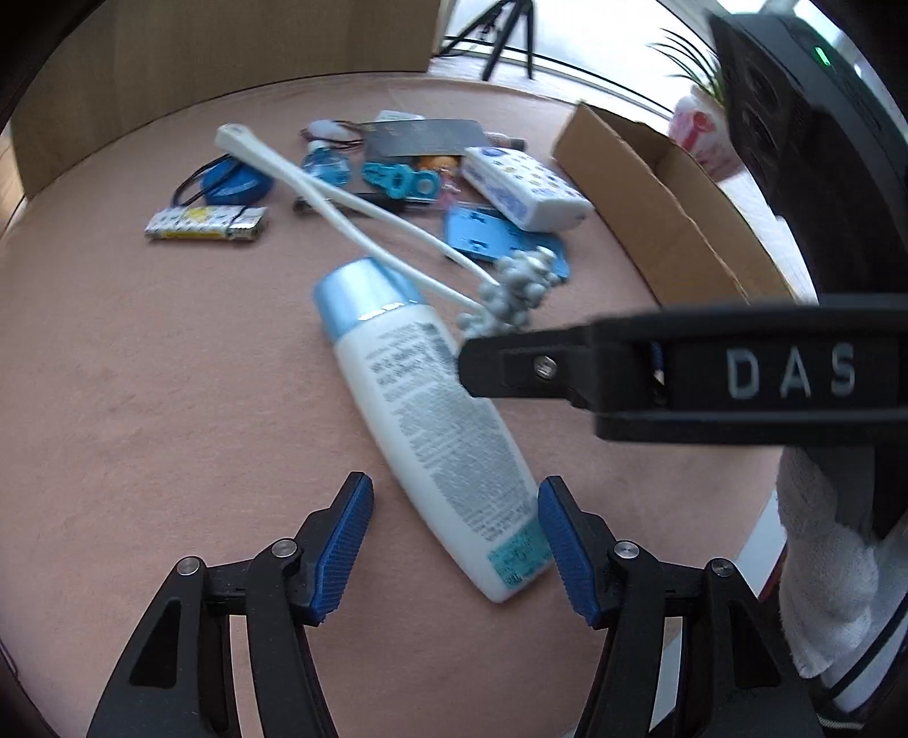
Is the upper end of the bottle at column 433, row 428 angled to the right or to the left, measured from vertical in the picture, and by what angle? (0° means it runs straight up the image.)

29 degrees left

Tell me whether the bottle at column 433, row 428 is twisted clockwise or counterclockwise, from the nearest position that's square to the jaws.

CCW

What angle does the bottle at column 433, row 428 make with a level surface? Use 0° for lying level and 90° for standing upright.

5 degrees

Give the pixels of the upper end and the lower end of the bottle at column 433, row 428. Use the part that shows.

column 347, row 263 and column 526, row 589

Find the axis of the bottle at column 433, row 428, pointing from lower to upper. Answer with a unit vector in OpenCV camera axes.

x=-0.49, y=-0.86, z=0.17

